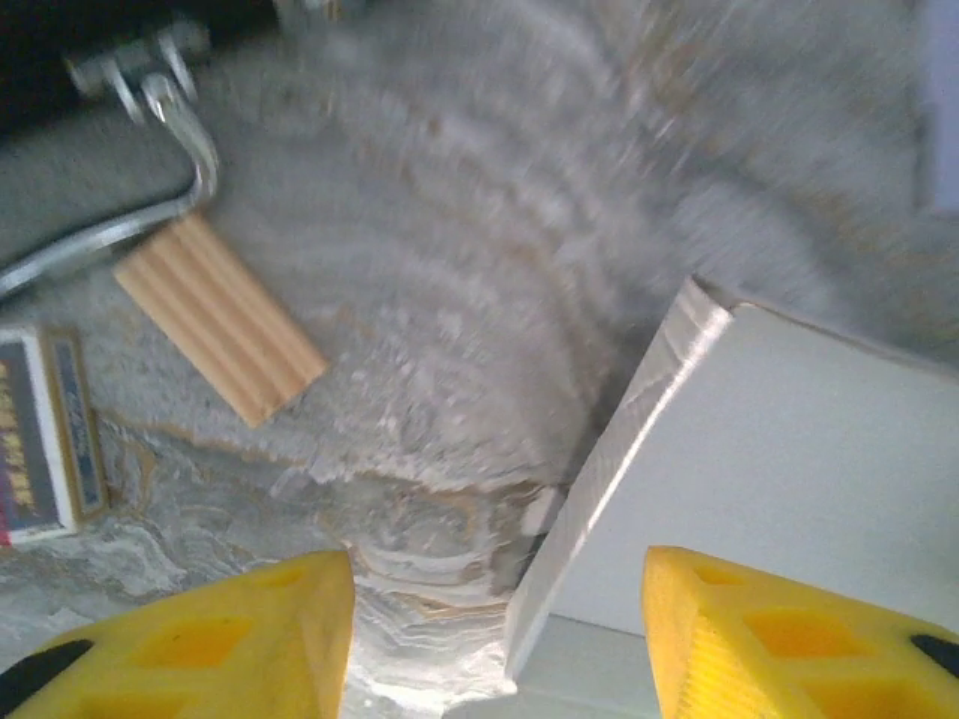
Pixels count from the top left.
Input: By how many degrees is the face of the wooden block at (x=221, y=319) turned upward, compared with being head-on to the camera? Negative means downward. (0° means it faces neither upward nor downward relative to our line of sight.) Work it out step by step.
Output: Normal (right, down, forward): [0.15, 0.06, -0.99]
Result: 0
